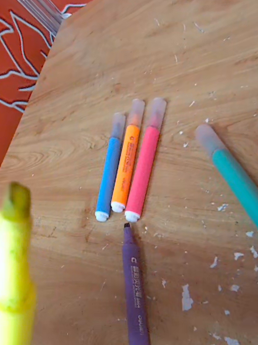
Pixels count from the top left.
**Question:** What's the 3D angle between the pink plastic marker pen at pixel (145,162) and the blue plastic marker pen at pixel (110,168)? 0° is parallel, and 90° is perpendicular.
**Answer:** 7°

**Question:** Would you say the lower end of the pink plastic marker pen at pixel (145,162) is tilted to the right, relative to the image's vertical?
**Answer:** No

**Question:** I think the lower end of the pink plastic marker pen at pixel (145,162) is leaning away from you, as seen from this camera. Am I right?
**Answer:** No

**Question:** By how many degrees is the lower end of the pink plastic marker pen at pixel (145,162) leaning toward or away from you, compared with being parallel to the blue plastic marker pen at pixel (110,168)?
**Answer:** Away from me by 5°

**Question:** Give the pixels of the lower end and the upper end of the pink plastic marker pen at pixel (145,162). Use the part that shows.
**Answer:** (130,222) and (160,98)

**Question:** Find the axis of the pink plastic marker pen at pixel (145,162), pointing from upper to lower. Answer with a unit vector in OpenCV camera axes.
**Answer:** (-0.22, 0.86, -0.45)

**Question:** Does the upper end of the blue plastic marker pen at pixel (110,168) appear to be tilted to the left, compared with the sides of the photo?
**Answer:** No

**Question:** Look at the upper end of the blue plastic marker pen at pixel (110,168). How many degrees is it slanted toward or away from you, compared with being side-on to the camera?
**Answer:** Away from me by 33°

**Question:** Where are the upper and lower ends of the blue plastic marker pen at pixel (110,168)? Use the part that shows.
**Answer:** (121,113) and (100,221)

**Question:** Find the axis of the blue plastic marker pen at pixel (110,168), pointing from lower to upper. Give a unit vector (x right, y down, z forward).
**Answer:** (0.14, -0.83, 0.53)

